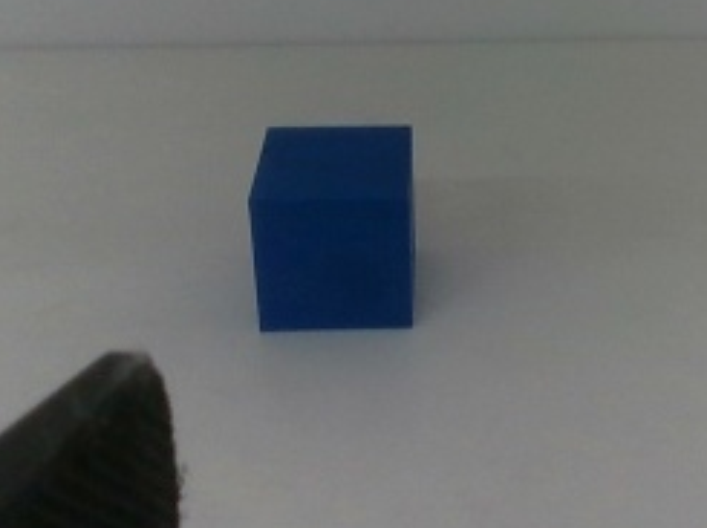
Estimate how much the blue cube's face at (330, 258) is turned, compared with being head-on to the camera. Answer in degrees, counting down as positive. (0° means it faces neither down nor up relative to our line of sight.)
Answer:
33
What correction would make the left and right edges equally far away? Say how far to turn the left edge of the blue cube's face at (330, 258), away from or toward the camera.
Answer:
Turn it toward the camera by 2°
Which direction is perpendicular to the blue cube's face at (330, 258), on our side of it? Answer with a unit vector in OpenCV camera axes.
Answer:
[-0.01, 0.55, -0.83]
